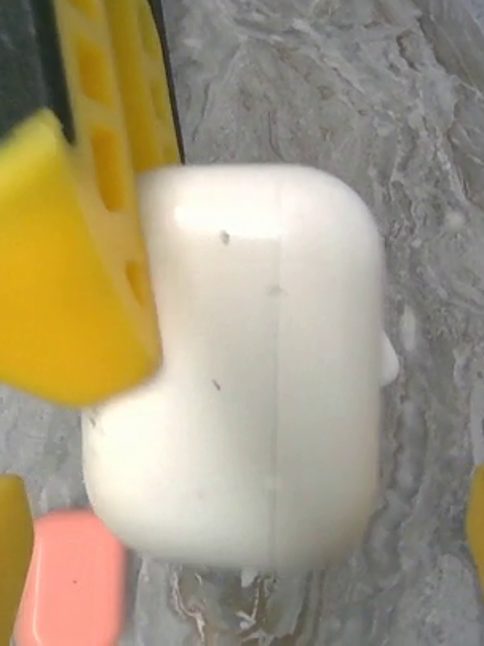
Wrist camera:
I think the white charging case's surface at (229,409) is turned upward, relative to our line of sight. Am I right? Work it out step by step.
Normal (right, down, forward): x=-0.05, y=0.24, z=-0.97
Result: no
